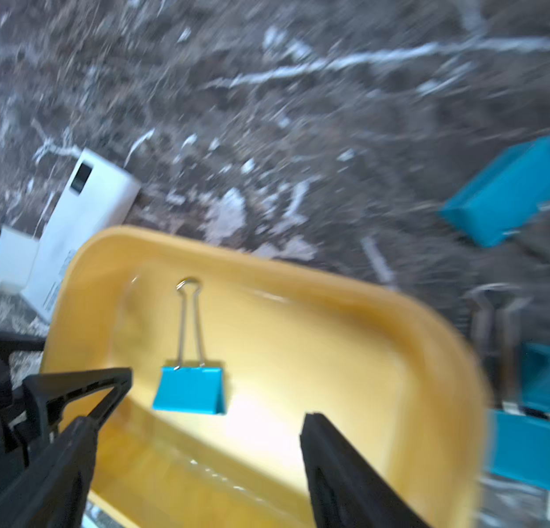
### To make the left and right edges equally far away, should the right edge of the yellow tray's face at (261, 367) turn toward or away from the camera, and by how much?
Turn it away from the camera by 10°

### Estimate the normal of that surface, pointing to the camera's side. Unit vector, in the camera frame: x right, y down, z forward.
(-0.13, -0.13, -0.98)

